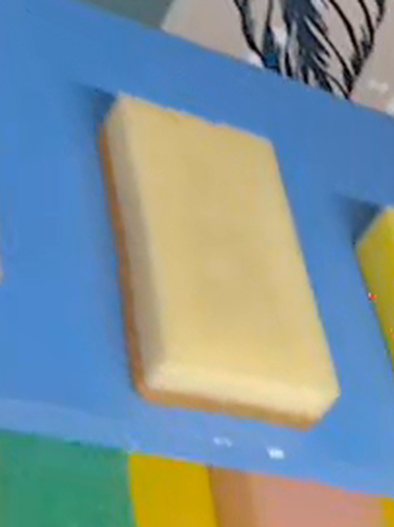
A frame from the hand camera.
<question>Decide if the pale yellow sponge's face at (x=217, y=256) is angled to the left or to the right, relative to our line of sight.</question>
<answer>to the right</answer>
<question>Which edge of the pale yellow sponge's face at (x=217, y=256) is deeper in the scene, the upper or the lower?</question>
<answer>the upper edge</answer>
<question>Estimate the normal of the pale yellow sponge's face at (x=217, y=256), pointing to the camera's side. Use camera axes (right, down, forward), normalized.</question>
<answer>x=0.50, y=-0.61, z=-0.61</answer>
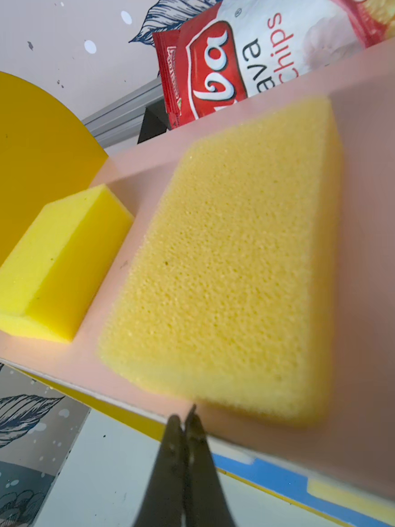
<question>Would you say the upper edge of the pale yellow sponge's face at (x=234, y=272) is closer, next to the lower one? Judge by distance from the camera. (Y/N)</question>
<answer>N</answer>
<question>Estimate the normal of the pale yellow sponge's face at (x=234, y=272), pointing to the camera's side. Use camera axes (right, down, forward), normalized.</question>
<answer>x=-0.48, y=-0.56, z=-0.68</answer>
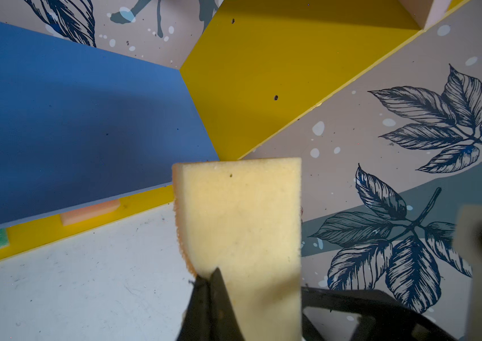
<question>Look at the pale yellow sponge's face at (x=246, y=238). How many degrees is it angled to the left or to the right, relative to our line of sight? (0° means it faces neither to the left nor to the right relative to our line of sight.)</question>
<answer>38° to the right</answer>
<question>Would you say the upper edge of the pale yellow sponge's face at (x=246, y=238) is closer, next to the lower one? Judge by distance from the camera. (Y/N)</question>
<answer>Y</answer>
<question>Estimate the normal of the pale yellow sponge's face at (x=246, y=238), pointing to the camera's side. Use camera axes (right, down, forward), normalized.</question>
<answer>x=0.57, y=0.08, z=-0.82</answer>
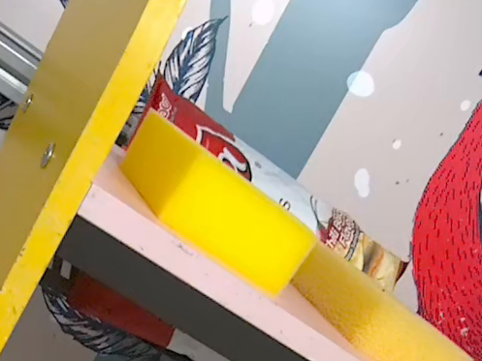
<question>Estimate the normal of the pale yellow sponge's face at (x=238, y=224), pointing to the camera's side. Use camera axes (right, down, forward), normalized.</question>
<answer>x=0.36, y=0.25, z=-0.90</answer>
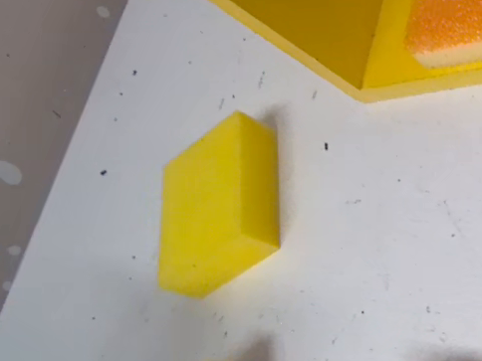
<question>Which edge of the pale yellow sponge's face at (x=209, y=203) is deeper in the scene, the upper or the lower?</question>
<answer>the upper edge</answer>
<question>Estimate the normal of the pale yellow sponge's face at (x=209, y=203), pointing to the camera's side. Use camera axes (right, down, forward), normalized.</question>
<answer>x=-0.80, y=-0.35, z=-0.49</answer>
